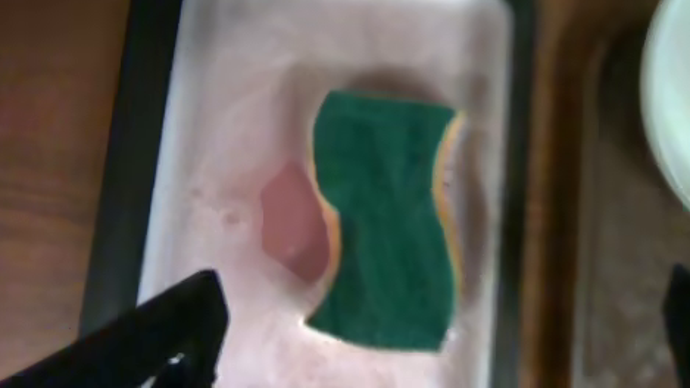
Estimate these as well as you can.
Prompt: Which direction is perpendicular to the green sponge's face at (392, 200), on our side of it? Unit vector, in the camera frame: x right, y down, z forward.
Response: x=-0.13, y=0.06, z=-0.99

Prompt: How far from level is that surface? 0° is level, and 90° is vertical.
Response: 4°

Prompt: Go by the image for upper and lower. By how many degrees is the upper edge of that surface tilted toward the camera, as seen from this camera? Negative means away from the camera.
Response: 4

